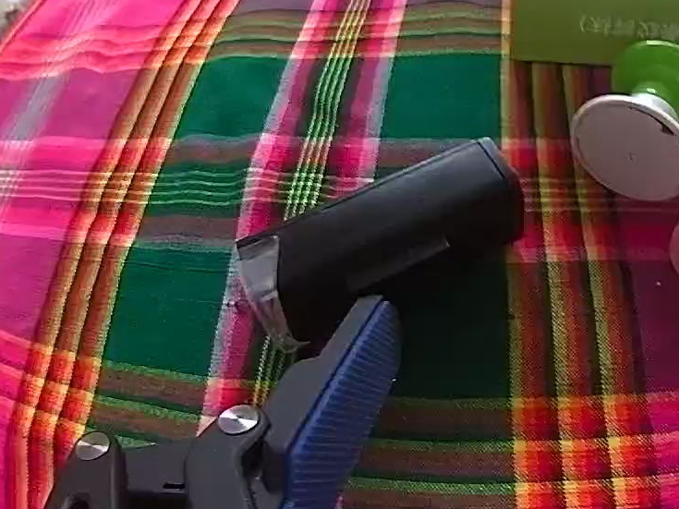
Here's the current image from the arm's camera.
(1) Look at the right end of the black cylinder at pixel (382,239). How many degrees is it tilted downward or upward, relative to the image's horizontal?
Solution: 26 degrees up
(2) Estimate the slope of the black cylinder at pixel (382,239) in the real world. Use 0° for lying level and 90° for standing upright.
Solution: 1 degree
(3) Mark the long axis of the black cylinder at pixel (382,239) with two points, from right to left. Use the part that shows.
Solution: (517,173) and (248,304)
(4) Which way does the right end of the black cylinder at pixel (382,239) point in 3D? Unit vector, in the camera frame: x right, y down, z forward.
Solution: x=0.90, y=-0.44, z=0.02
